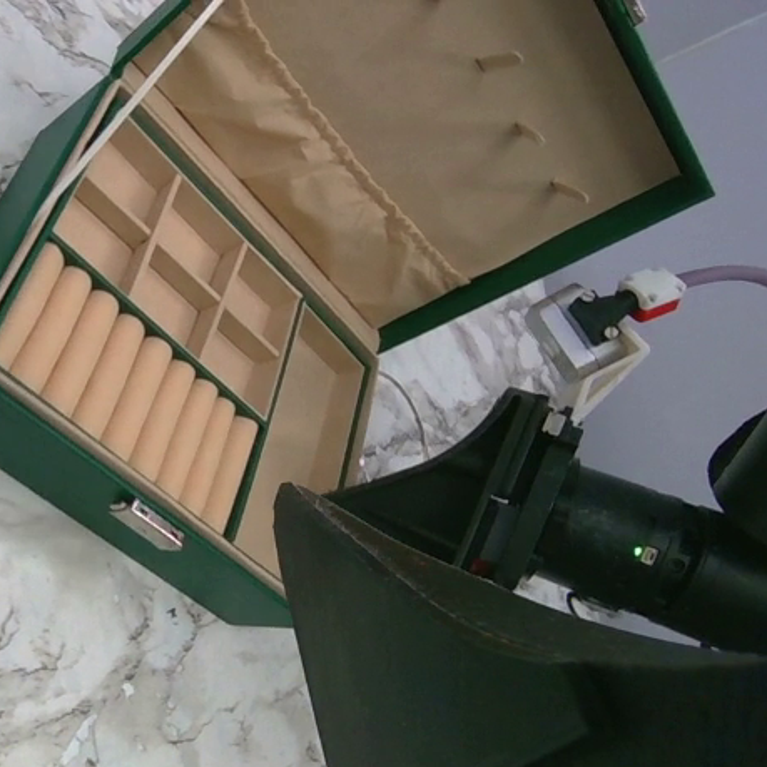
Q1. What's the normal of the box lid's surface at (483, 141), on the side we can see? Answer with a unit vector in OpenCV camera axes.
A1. (-0.01, 0.70, -0.72)

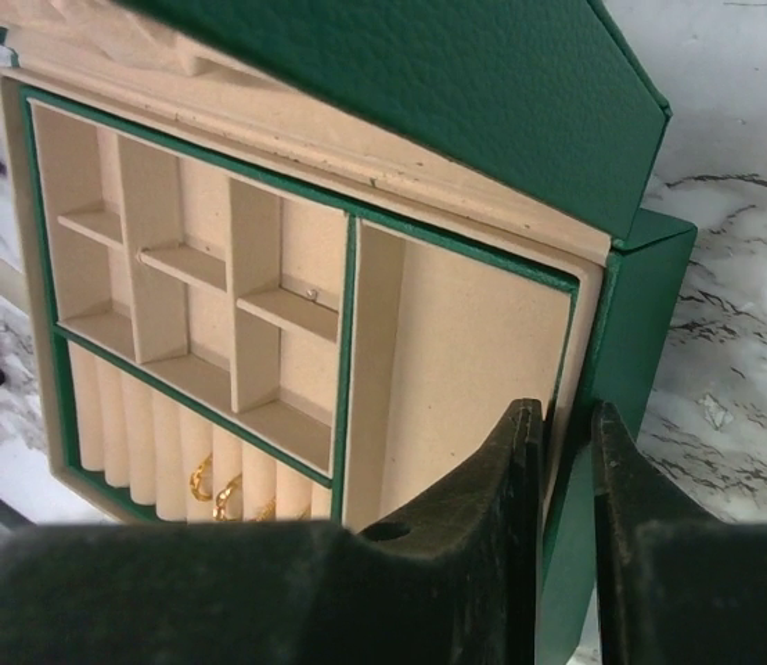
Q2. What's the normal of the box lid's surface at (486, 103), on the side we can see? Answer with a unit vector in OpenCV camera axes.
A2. (0.68, 0.35, -0.65)

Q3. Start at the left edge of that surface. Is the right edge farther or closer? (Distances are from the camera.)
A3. Farther.

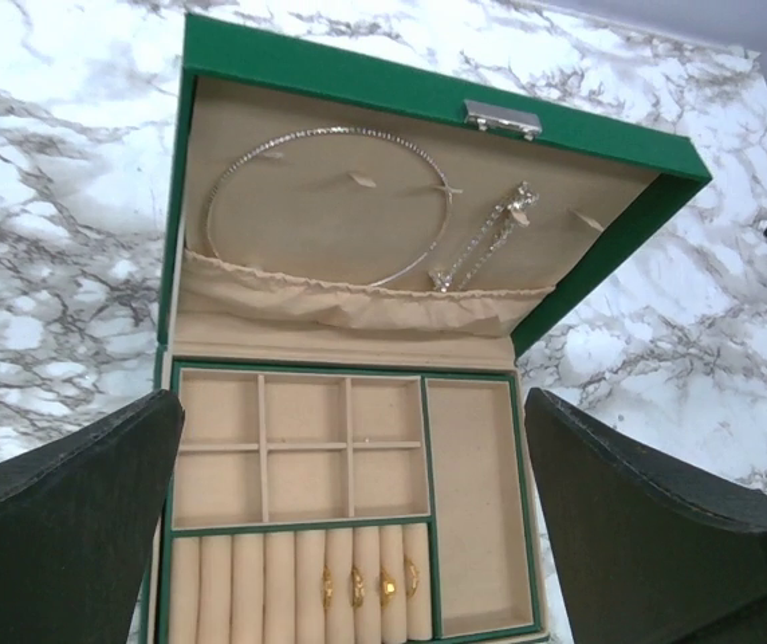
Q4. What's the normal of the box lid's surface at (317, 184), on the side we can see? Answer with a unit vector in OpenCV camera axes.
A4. (0.21, 0.84, -0.50)

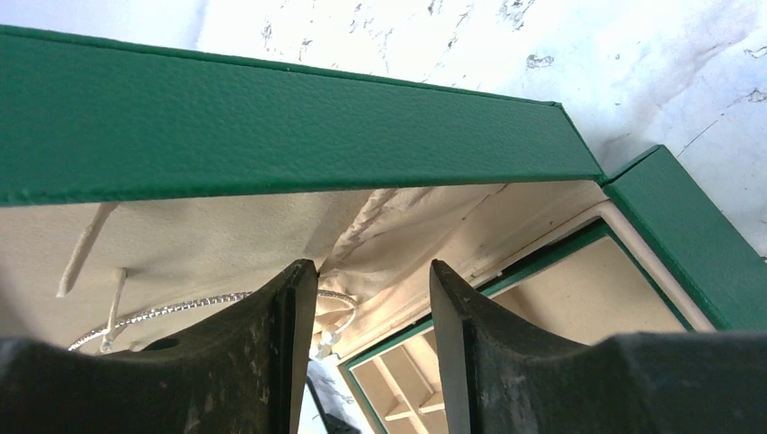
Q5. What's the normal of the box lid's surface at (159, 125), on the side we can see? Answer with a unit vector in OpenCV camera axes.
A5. (0.46, -0.49, -0.74)

